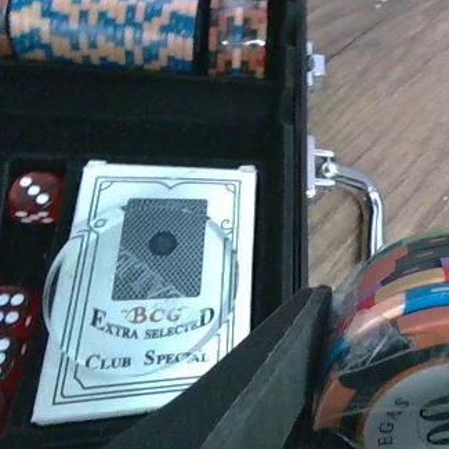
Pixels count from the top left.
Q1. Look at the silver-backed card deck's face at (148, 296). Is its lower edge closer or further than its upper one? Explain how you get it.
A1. Normal (right, down, forward): x=0.04, y=-0.36, z=-0.93
Result: closer

